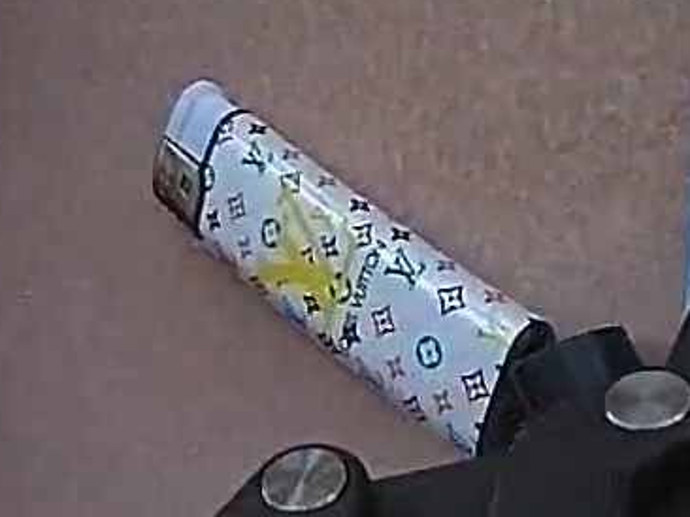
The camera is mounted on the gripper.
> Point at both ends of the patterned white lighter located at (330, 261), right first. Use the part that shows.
(506, 398) and (166, 111)
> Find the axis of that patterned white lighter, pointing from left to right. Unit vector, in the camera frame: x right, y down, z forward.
x=0.62, y=0.48, z=-0.62
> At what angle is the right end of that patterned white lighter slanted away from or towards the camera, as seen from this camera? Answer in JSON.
{"direction": "towards", "degrees": 41}
